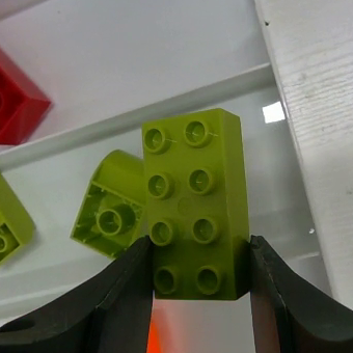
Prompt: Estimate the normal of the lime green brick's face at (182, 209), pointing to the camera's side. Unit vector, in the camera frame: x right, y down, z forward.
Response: x=-0.38, y=-0.09, z=-0.92

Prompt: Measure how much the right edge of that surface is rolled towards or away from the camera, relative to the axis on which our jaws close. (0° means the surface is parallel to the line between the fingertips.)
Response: 16° towards

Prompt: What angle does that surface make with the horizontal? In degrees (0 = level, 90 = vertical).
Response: 10°

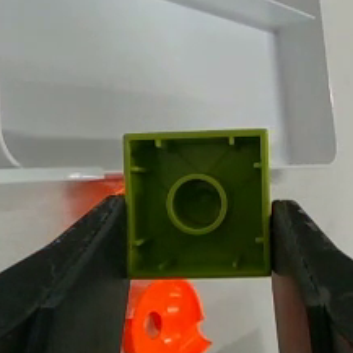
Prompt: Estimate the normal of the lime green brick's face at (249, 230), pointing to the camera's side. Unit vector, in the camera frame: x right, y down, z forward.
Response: x=-0.19, y=-0.06, z=-0.98

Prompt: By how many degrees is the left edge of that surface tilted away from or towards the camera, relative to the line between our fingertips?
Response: 5° away

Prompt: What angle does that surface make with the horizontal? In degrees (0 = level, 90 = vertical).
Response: 61°

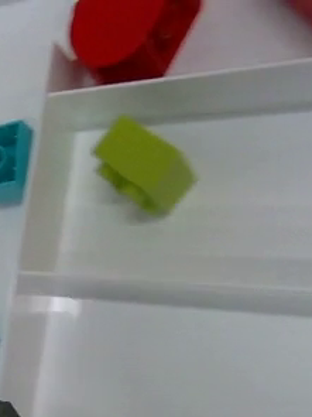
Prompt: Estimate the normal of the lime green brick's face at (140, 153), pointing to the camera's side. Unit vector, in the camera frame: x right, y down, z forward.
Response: x=-0.29, y=-0.28, z=-0.91

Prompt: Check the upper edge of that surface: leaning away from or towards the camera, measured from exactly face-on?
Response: away

